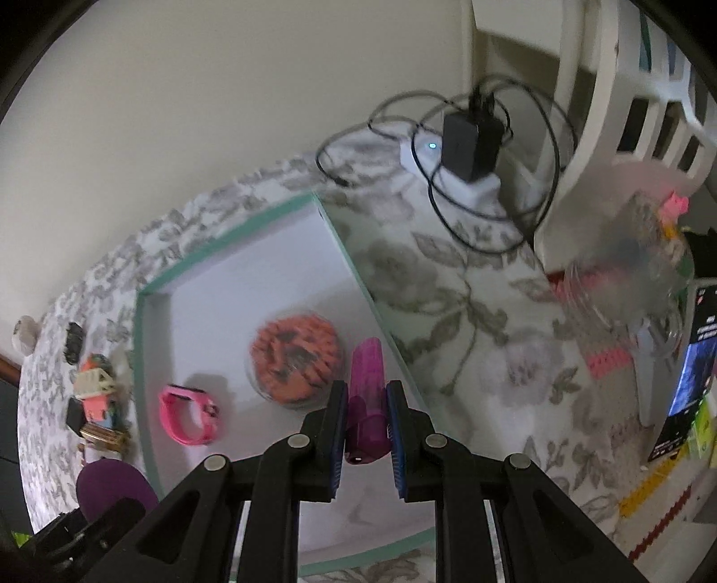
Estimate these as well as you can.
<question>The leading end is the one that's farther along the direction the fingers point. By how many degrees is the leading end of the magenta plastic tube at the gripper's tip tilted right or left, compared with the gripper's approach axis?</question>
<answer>Right by 1 degree</answer>
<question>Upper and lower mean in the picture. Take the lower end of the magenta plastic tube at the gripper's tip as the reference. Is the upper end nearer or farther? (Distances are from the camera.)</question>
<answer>Farther</answer>
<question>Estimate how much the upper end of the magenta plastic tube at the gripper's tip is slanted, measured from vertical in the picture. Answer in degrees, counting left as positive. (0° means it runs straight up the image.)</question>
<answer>-1</answer>
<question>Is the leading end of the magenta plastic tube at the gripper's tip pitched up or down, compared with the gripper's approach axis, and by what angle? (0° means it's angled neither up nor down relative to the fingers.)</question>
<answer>Up by 16 degrees</answer>
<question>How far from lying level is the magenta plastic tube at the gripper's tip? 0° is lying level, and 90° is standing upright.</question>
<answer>34 degrees</answer>
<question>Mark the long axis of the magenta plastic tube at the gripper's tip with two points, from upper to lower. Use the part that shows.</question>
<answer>[368, 337] and [367, 464]</answer>
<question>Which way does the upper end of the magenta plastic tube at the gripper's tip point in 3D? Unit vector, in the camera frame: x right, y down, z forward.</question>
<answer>[0.03, -0.43, 0.90]</answer>
